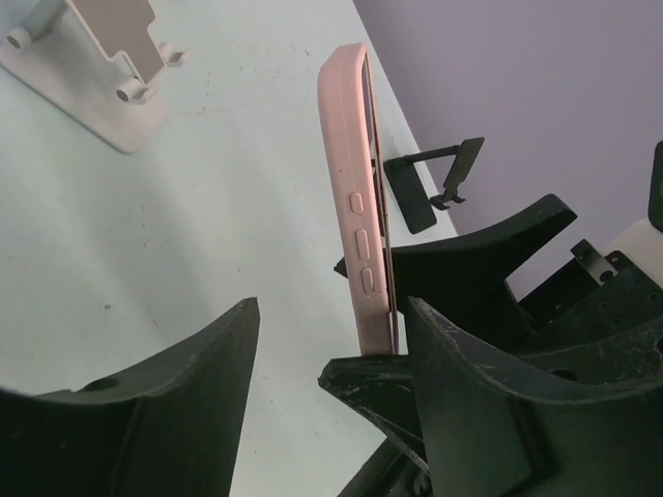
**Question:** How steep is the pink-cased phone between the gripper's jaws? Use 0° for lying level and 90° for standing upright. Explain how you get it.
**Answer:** Ends: upper (340, 46); lower (379, 354)
Axis, lower to upper (right, down, forward): (-0.15, -0.88, -0.44)
Up: (0.66, -0.28, -0.70)
Result: 27 degrees.

